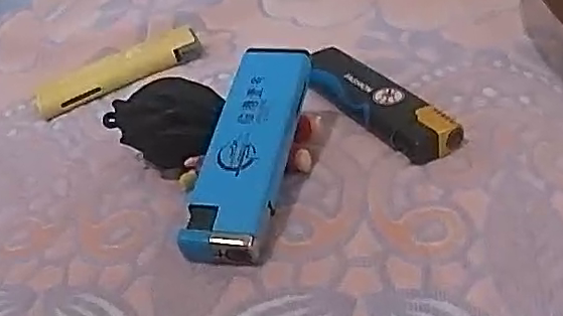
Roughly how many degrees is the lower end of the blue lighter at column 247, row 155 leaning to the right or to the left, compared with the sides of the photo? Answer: 17 degrees to the left
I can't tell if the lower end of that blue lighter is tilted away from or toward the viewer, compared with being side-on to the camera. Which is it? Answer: toward the viewer
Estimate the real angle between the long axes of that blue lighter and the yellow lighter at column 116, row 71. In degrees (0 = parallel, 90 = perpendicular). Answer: 54 degrees
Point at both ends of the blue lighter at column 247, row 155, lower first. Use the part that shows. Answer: column 215, row 267 and column 282, row 44
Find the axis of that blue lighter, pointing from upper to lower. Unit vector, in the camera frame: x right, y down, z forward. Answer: [-0.20, 0.79, -0.57]
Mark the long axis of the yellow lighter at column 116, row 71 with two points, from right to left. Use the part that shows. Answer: column 197, row 39 and column 36, row 108
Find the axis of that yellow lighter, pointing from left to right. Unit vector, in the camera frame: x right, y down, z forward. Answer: [0.91, -0.36, 0.19]
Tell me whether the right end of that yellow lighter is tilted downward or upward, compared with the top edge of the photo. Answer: upward
